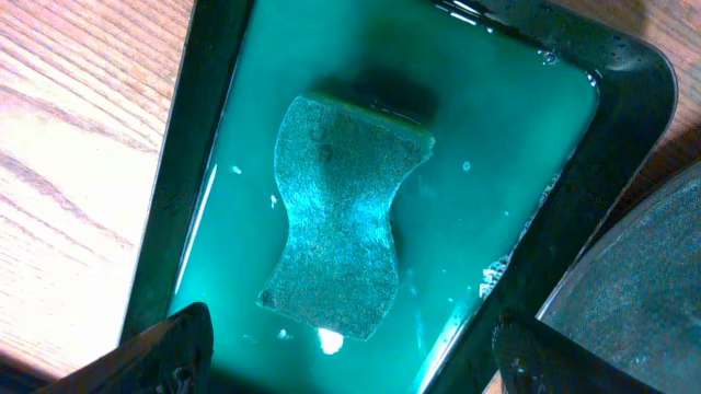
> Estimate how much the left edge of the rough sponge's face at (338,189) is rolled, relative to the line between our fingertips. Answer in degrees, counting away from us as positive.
6
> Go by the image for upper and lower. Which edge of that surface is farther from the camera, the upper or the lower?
Lower
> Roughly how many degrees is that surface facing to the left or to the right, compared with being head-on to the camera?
Left by 9°
